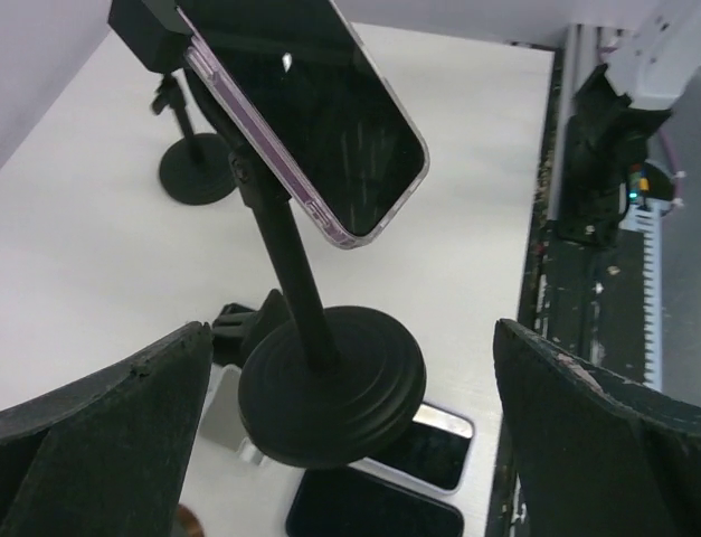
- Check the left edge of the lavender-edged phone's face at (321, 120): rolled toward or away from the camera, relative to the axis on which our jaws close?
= Toward.
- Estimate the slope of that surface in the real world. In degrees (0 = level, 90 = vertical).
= 45 deg.
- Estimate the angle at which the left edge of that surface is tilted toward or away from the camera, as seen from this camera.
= 36 deg toward.
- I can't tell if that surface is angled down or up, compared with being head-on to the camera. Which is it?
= Up.
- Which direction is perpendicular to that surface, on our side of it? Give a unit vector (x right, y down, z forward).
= (0.60, -0.09, -0.79)
